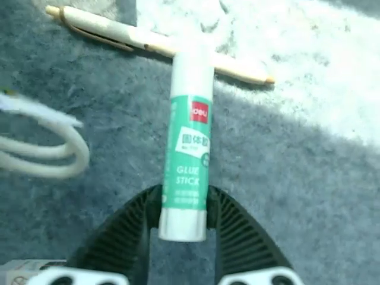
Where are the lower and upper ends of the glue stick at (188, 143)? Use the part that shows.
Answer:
(179, 241) and (197, 46)
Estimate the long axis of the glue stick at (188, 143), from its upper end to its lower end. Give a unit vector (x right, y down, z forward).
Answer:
x=-0.09, y=0.98, z=-0.17
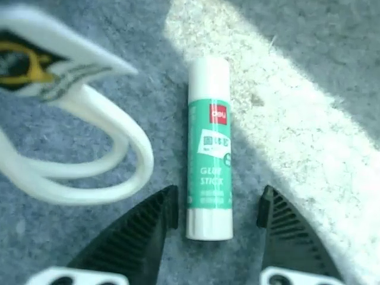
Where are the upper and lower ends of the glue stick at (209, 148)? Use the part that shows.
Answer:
(208, 57) and (211, 240)
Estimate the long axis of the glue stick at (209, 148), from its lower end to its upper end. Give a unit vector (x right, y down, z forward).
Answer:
x=0.00, y=-0.97, z=0.23
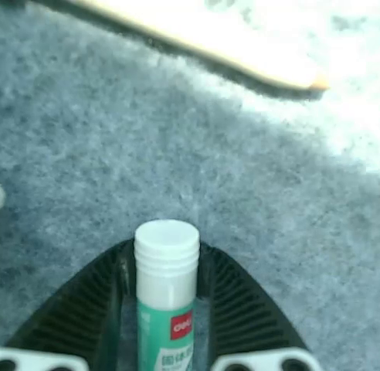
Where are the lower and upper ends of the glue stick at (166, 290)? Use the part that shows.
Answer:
(167, 370) and (165, 219)
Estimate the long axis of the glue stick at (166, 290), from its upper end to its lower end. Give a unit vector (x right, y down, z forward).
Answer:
x=0.00, y=0.97, z=0.26
